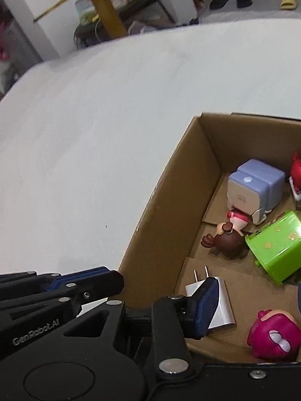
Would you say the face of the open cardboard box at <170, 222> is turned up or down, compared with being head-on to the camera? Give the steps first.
Normal (right, down, forward): x=0.74, y=0.15, z=-0.66
Result: Down.
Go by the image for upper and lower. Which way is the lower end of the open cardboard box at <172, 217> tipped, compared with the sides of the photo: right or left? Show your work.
Ends: lower <139, 310>; upper <212, 126>
Result: Left.
